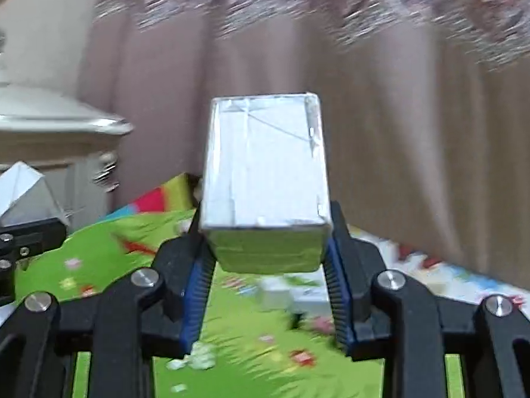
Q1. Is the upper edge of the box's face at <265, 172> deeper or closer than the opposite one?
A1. deeper

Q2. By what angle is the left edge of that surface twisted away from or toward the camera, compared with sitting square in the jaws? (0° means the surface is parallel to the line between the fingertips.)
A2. 6° away from the camera

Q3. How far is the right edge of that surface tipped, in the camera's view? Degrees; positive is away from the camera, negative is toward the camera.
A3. -8

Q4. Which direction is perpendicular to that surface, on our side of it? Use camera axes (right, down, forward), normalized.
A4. x=-0.12, y=-0.40, z=-0.91

